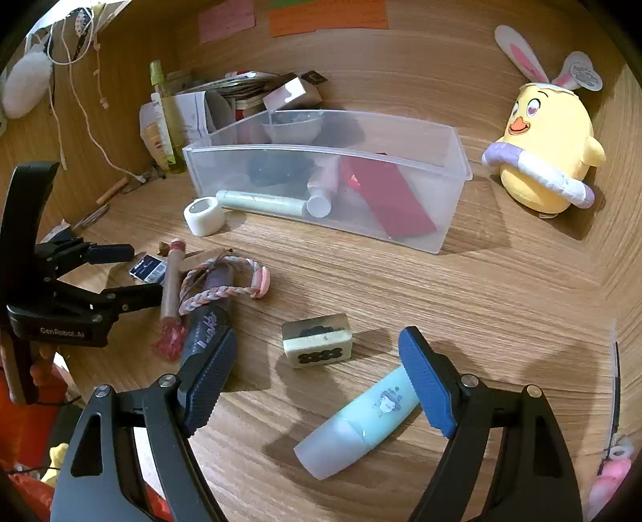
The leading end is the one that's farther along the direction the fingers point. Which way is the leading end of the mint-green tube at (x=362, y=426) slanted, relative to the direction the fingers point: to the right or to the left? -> To the right
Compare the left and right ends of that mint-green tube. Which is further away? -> The right end
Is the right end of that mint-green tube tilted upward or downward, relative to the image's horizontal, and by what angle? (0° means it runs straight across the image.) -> Upward by 40 degrees
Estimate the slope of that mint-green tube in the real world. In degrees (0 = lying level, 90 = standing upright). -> 1 degree
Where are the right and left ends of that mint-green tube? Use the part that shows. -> (x=415, y=377) and (x=305, y=468)
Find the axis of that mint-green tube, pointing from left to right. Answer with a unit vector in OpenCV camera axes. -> x=0.78, y=-0.45, z=0.43
